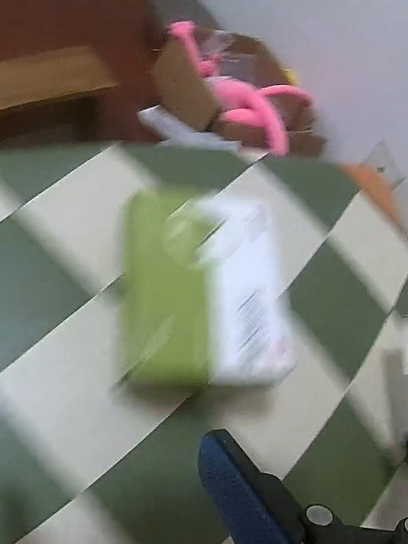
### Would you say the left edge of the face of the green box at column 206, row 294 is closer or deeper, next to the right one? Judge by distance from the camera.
closer

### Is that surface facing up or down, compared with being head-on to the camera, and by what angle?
up by 22°

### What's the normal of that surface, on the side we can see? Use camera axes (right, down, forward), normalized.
[0.31, -0.41, -0.86]

